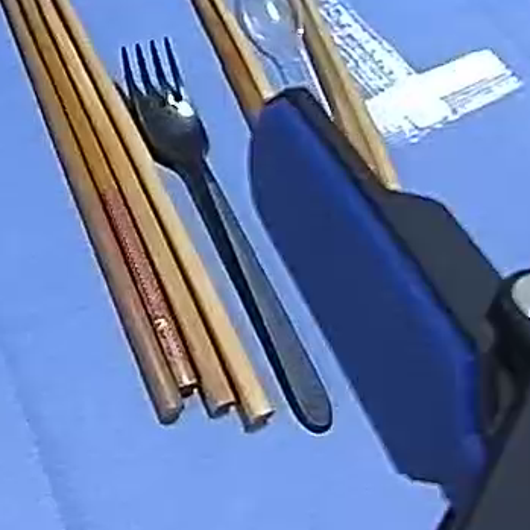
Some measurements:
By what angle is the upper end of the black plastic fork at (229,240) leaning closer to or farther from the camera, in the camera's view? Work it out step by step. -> Ends: upper (128,48); lower (324,431)
Axis, lower to upper (right, down, forward): [-0.45, -0.81, 0.38]
Result: 26 degrees farther
